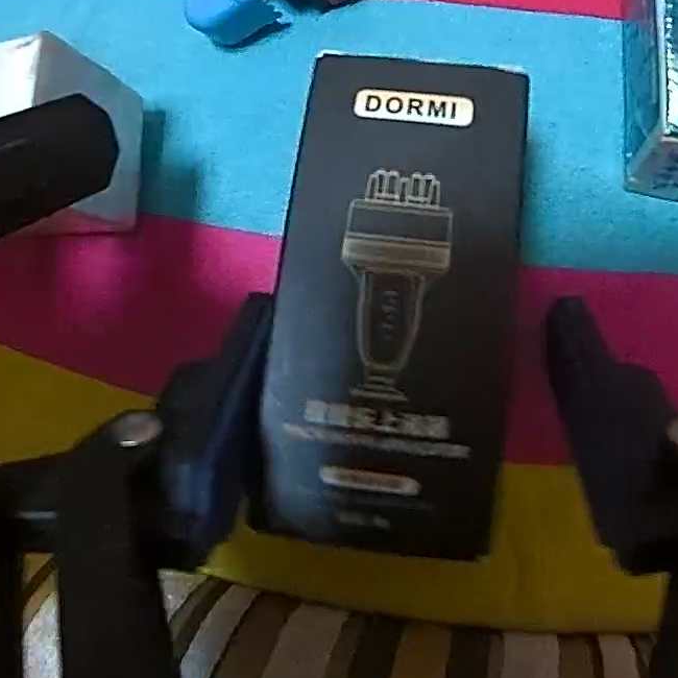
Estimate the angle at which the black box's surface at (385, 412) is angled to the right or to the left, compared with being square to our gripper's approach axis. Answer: Left by 6 degrees
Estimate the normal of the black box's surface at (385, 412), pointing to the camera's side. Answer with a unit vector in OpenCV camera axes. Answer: (-0.20, -0.05, -0.98)
